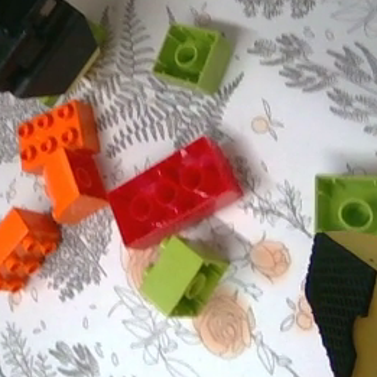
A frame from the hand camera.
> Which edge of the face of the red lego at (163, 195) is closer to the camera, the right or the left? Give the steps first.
Normal (right, down, forward): (-0.38, -0.15, -0.91)
Result: Right.
